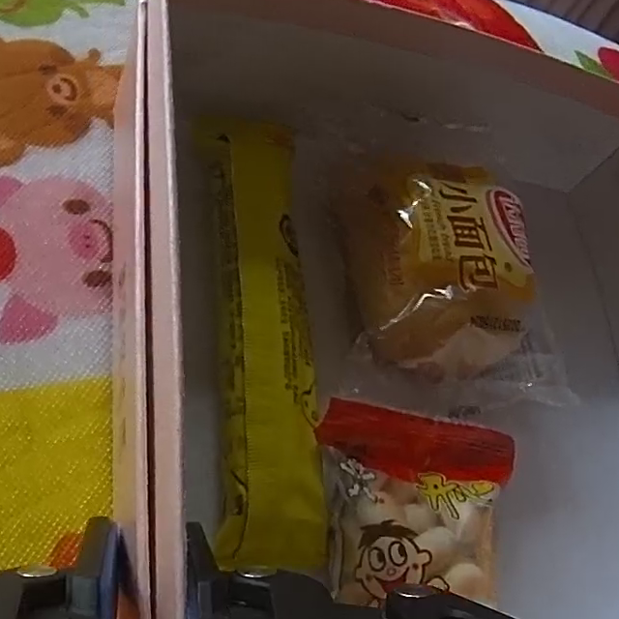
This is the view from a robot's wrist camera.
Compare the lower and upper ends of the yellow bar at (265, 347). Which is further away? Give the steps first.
Ends: upper (246, 119); lower (274, 575)
Axis, lower to upper (right, down, forward): x=-0.08, y=-0.91, z=0.40
Result: upper
